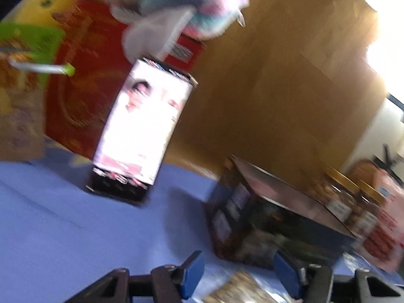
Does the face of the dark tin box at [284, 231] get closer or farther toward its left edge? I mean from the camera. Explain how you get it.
Normal (right, down, forward): x=0.11, y=0.27, z=-0.96
Result: closer
